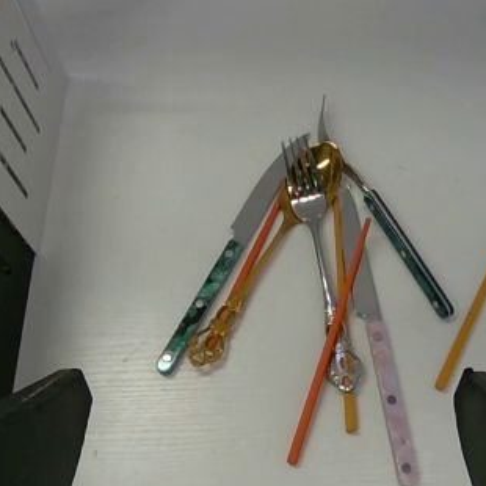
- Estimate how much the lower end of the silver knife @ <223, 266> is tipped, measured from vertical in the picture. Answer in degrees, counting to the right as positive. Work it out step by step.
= Ends: lower <162, 374>; upper <284, 157>
Result: -29
